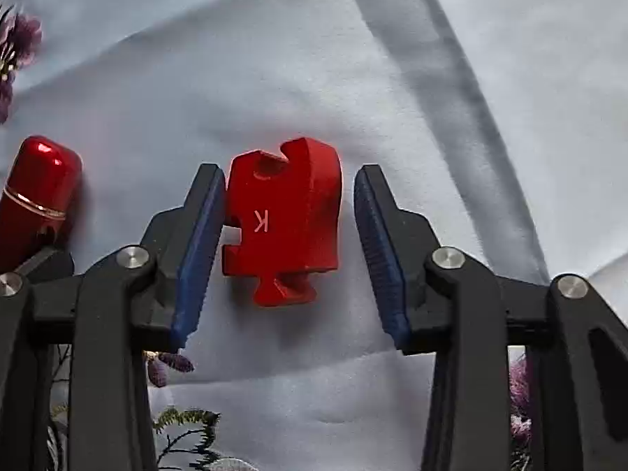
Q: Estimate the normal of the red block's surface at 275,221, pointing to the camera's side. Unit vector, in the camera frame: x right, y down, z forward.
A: (-0.33, 0.05, -0.94)
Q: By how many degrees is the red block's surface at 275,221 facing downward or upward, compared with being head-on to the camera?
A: downward by 1 deg
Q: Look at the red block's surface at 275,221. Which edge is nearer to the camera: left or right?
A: the right edge
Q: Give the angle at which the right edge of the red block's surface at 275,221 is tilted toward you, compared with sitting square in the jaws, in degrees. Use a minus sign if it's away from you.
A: 23
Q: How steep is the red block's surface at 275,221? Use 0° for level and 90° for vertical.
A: 12 deg
